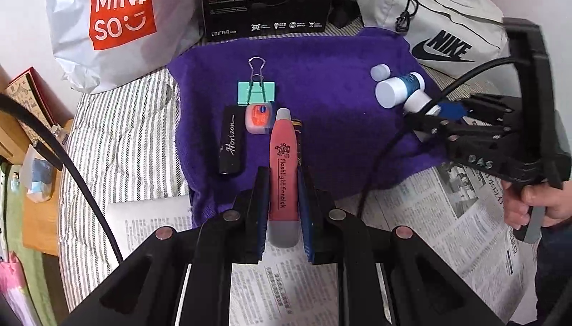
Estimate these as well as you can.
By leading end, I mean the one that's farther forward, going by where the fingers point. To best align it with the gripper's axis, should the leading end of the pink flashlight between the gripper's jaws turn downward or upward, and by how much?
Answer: Turn it 44° down.
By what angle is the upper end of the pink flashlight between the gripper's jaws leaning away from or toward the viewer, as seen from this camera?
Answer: 16° away.
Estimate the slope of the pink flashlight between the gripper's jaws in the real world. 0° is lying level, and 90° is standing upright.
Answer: 6°.
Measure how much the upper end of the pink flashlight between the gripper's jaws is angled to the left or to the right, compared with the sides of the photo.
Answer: 0°.
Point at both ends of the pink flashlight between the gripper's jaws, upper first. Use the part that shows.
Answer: [283, 108] and [283, 248]
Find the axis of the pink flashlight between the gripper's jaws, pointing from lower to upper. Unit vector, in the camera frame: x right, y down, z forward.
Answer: (-0.01, -0.95, 0.32)
